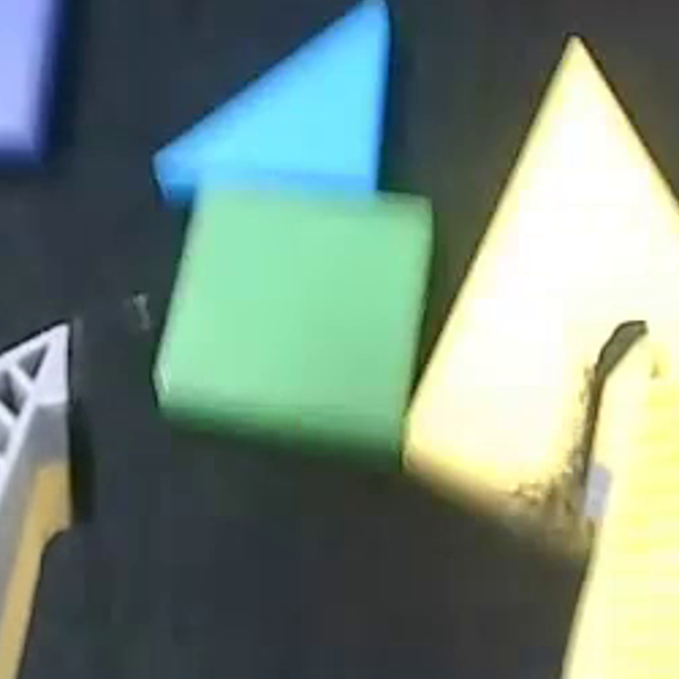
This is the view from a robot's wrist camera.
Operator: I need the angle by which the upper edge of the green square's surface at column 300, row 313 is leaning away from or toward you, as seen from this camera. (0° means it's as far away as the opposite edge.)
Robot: Away from me by 20 deg
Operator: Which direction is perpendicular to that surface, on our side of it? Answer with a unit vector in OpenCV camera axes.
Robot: x=-0.01, y=-0.32, z=-0.95
